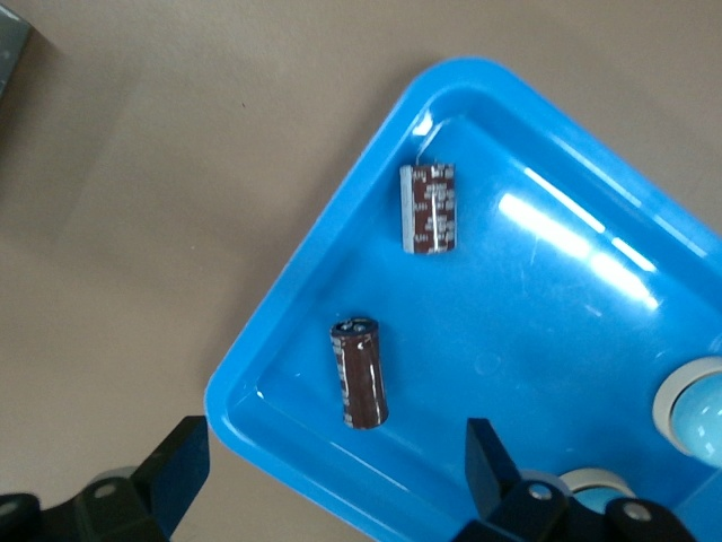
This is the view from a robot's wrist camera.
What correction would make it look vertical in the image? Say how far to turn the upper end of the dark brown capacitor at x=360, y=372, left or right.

turn it right by 9 degrees

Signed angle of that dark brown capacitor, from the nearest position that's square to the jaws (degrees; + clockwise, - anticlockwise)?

-7

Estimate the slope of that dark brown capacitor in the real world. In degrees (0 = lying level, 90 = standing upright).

2 degrees

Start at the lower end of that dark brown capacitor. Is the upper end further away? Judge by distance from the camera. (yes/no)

no

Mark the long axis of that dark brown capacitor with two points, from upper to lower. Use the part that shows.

x=351, y=318 and x=368, y=428

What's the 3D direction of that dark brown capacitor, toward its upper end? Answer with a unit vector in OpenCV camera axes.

(-0.14, -0.97, -0.18)

